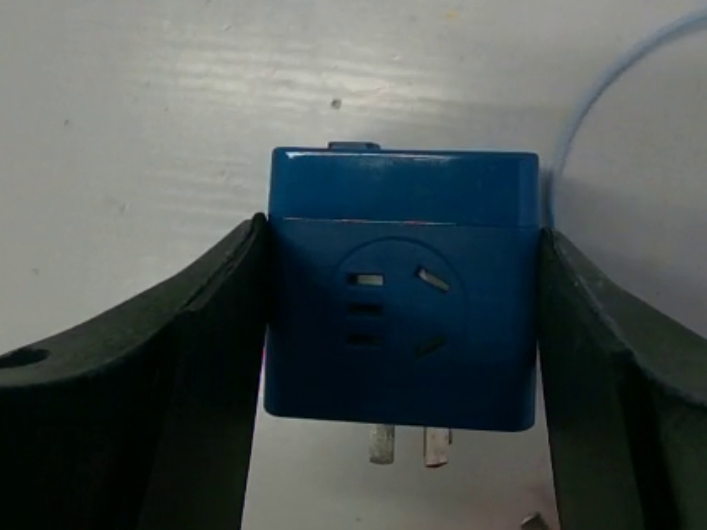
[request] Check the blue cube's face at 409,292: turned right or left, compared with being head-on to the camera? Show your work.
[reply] Normal (right, down, forward): (-0.22, 0.09, -0.97)
Result: Left.
